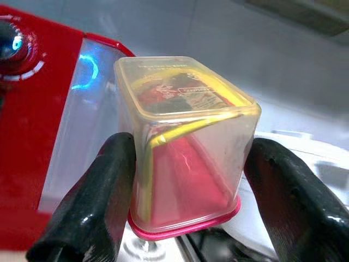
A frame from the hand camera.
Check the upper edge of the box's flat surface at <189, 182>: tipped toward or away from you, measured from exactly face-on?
Toward.
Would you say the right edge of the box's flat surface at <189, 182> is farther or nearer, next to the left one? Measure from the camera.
Farther.
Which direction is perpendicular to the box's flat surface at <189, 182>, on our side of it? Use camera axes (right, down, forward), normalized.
[0.26, 0.47, -0.84]
